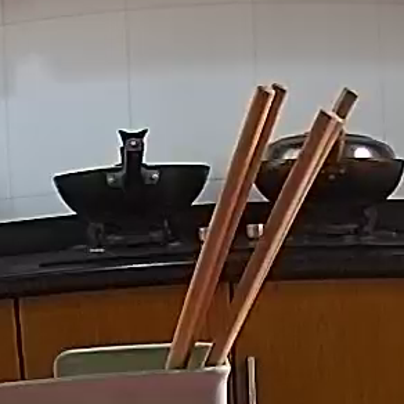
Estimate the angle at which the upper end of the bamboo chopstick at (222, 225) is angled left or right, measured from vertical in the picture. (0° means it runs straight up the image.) 19 deg right
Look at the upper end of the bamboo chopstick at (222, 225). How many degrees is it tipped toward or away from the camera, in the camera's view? 22 deg toward the camera
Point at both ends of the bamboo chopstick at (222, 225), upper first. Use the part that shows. (272, 83) and (175, 370)
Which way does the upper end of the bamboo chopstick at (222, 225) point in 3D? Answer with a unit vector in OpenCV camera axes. (0.27, -0.90, -0.34)
